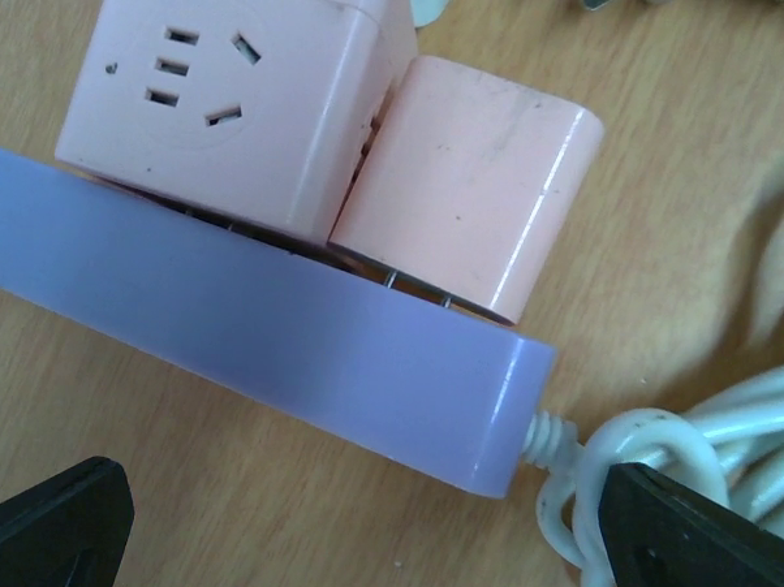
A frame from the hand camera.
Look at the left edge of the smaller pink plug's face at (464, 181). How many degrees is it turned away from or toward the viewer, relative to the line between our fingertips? 10° away from the viewer.
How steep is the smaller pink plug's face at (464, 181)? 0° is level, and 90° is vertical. 1°.
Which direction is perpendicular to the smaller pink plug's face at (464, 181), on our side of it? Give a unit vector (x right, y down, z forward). (-0.13, -0.07, -0.99)
